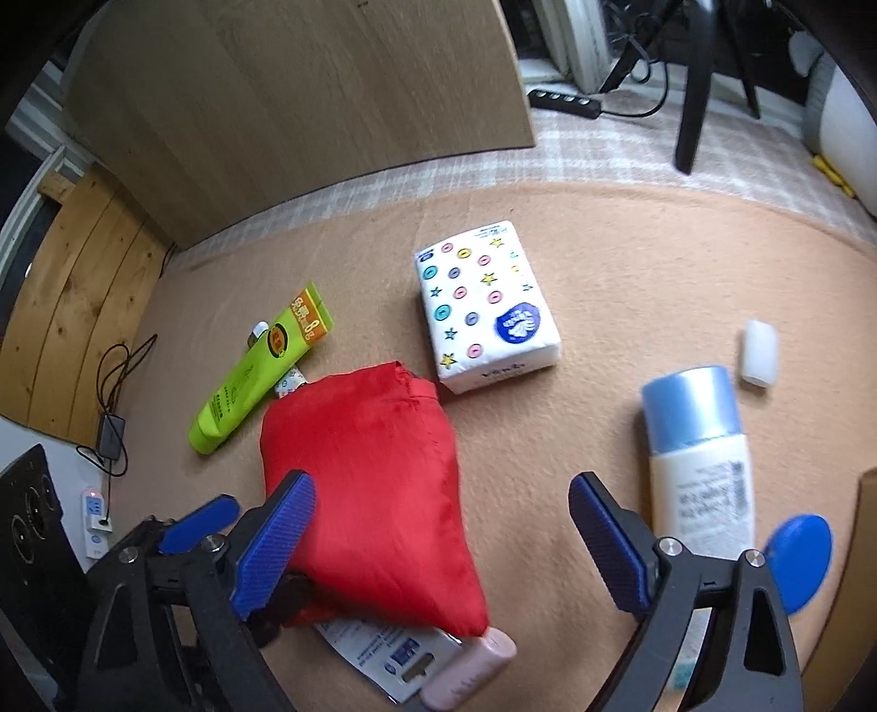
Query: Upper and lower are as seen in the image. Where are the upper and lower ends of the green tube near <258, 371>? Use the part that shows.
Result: <326, 298> and <196, 450>
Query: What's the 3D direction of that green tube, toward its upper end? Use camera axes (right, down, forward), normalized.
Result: [0.75, -0.66, -0.04]
